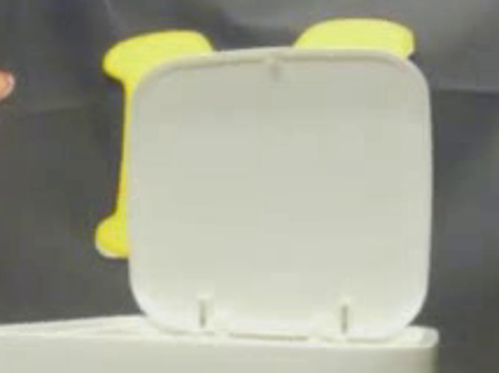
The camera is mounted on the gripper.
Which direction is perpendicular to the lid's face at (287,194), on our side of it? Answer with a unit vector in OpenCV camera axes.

(-0.26, -0.08, -0.96)

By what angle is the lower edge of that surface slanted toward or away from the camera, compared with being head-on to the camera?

4 deg toward the camera

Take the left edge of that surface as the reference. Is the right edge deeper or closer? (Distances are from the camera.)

closer

